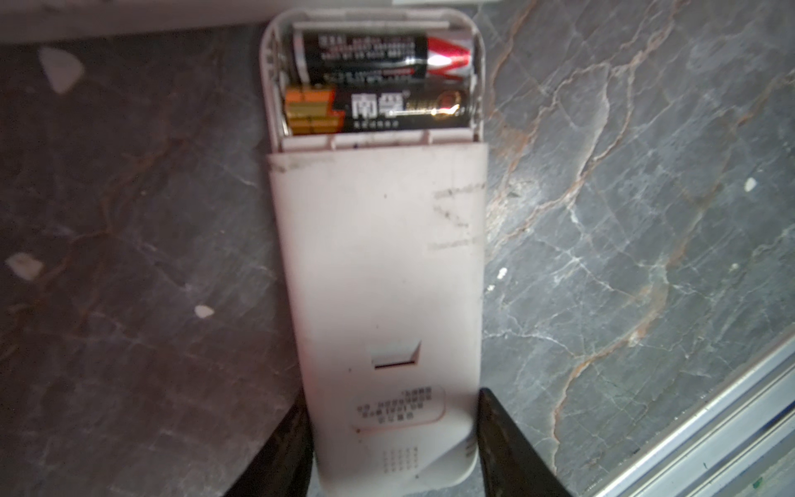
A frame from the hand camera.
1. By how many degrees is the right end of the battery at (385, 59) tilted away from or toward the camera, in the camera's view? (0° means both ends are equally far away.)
6 degrees away from the camera
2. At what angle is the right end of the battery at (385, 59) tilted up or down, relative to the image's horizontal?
1 degree up
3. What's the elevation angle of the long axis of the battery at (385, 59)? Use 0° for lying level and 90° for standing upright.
2 degrees
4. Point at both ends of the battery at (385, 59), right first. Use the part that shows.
(474, 57) and (294, 60)
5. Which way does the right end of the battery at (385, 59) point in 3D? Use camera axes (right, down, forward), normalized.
(0.99, -0.08, 0.11)
